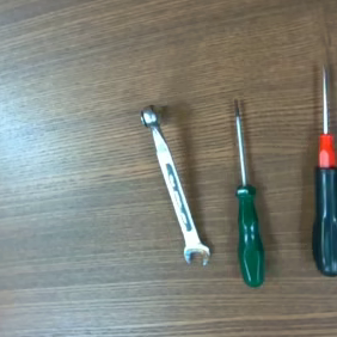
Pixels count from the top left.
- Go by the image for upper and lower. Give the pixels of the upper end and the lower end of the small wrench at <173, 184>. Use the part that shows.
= <148, 106> and <200, 266>
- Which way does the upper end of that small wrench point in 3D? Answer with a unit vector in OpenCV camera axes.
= [-0.30, -0.92, -0.27]
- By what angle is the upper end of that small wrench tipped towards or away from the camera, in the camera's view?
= 19° towards
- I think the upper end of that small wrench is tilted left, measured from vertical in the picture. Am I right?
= yes
